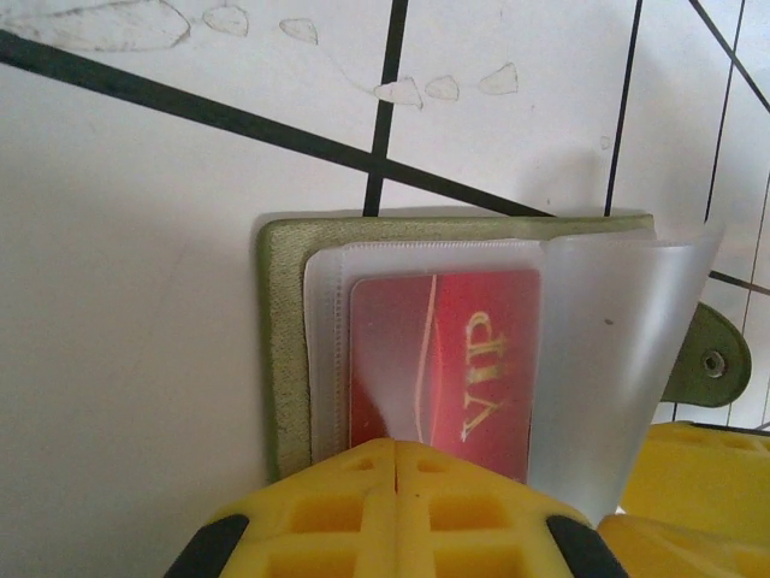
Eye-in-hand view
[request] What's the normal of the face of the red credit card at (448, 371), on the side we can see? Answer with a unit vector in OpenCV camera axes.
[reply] x=0.57, y=0.11, z=-0.81
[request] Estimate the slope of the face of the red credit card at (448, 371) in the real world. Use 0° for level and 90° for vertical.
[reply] 5 degrees.
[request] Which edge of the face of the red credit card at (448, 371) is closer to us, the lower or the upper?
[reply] Upper.
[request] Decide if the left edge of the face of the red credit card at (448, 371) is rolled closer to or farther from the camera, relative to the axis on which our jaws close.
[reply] Closer.
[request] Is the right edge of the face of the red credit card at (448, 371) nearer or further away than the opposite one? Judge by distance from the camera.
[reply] Further away.
